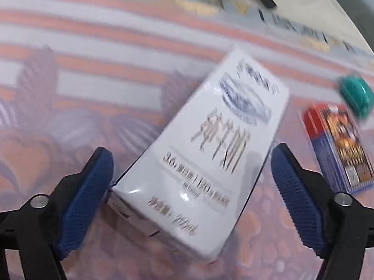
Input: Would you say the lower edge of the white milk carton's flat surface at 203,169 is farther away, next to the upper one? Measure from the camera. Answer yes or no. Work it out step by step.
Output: Normal (right, down, forward): (0.40, -0.41, -0.82)
Result: No
